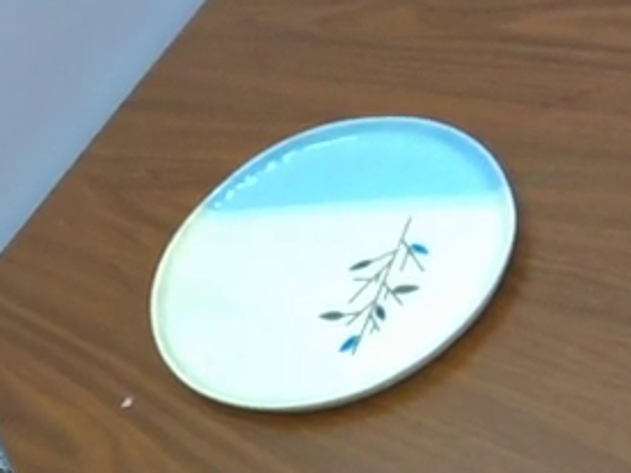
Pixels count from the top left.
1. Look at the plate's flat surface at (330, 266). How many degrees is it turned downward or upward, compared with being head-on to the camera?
40° up
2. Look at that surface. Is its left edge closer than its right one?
no
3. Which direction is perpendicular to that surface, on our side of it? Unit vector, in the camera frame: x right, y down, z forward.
x=-0.37, y=-0.62, z=-0.69
